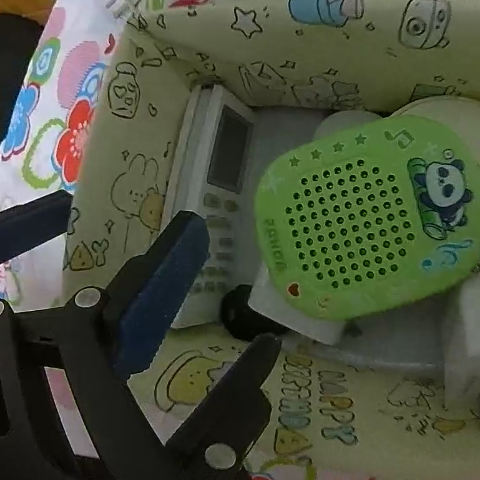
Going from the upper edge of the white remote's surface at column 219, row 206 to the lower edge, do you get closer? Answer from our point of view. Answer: no
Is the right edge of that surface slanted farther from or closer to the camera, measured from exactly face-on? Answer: farther from the camera
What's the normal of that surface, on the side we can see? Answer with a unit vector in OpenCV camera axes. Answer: [0.84, 0.17, -0.51]
